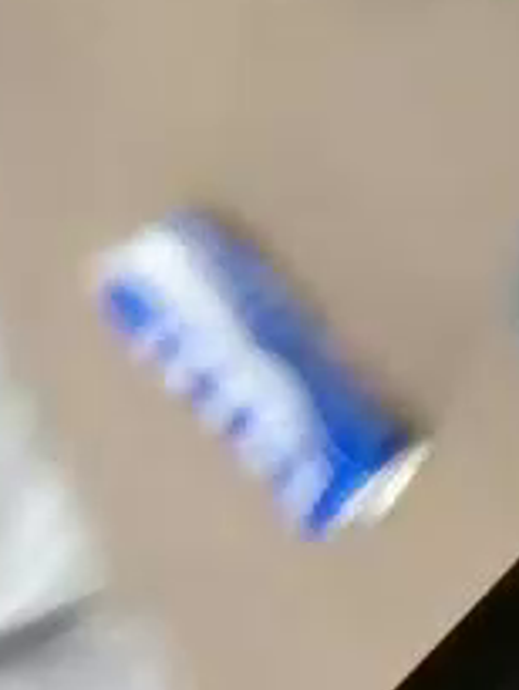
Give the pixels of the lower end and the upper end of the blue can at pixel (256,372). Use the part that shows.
(387,508) and (133,227)
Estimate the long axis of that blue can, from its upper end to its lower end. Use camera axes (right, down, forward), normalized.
(0.66, 0.70, -0.27)
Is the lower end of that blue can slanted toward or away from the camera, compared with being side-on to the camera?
toward the camera
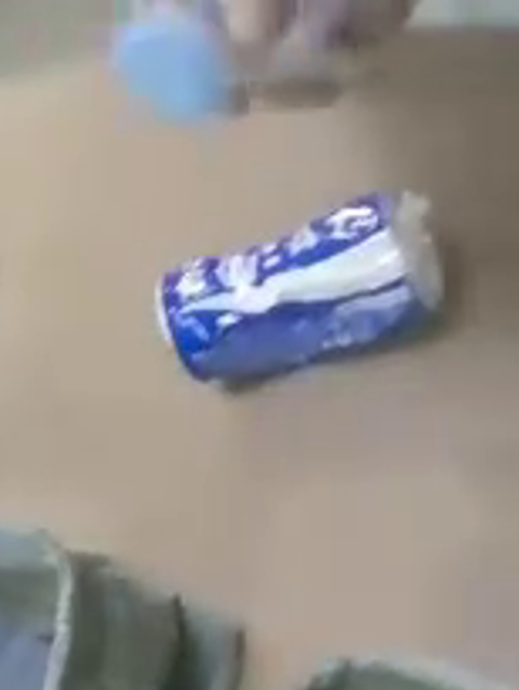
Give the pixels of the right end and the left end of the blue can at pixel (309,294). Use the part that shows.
(445,248) and (171,344)
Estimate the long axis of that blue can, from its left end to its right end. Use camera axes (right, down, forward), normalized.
(0.83, -0.30, -0.47)
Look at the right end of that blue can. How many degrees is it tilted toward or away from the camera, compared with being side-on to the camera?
25 deg toward the camera
